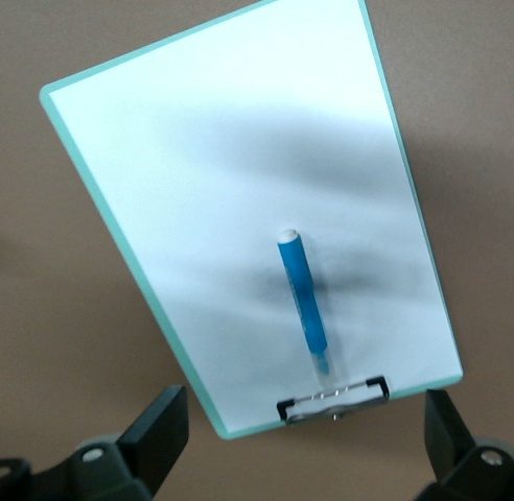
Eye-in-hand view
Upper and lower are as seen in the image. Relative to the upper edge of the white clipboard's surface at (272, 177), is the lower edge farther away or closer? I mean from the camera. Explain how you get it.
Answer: Normal (right, down, forward): x=-0.21, y=0.32, z=-0.92
Result: Farther away
